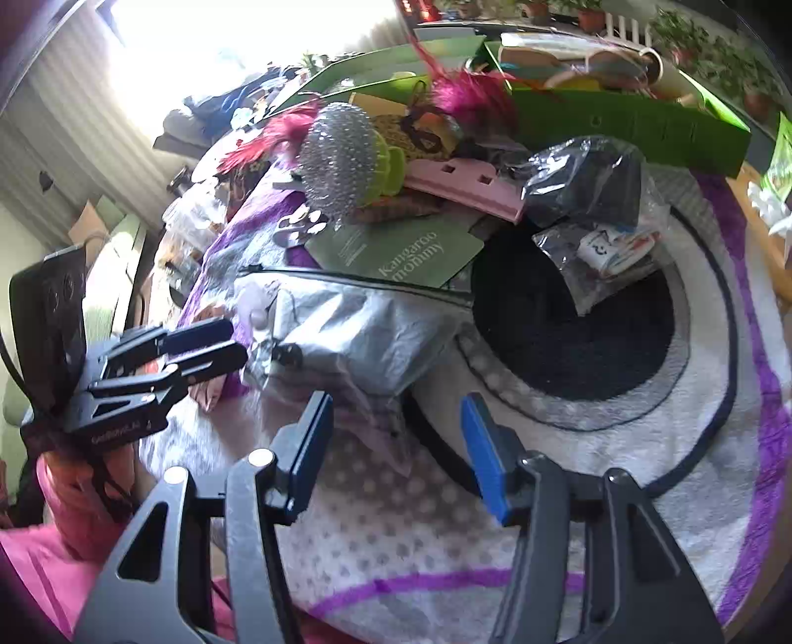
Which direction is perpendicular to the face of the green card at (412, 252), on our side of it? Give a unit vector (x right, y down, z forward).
[-0.29, -0.37, -0.88]
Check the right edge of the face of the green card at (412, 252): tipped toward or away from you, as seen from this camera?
Toward.
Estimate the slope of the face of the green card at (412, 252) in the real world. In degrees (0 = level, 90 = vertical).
5 degrees.
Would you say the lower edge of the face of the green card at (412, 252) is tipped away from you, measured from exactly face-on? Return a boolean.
False
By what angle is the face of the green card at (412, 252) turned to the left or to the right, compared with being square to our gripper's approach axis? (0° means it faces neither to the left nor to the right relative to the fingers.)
21 degrees left.
